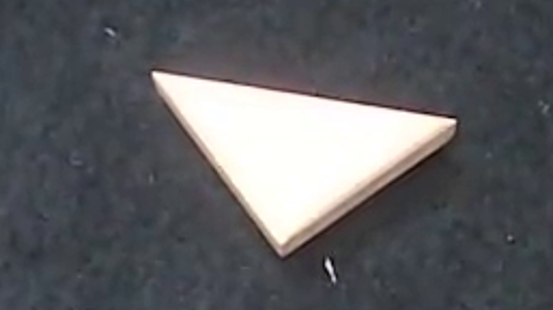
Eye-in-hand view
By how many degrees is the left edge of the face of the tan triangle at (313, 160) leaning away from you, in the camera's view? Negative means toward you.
2
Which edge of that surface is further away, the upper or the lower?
The upper edge.
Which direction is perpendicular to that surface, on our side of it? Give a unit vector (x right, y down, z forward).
[-0.07, -0.41, -0.91]
